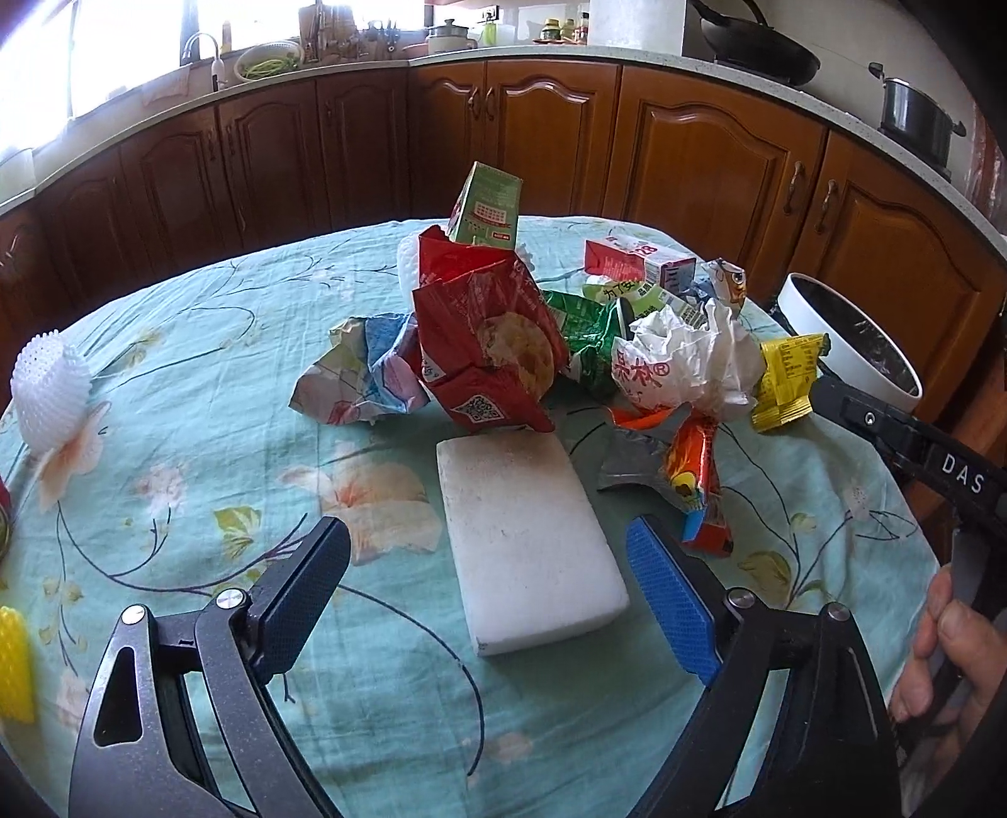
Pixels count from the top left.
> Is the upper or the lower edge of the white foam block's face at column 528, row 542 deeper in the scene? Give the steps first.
Normal (right, down, forward): x=0.06, y=-0.72, z=-0.69
Result: upper
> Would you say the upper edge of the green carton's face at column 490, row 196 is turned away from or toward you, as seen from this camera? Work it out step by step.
Normal (right, down, forward): x=0.41, y=-0.24, z=-0.88
Result: away
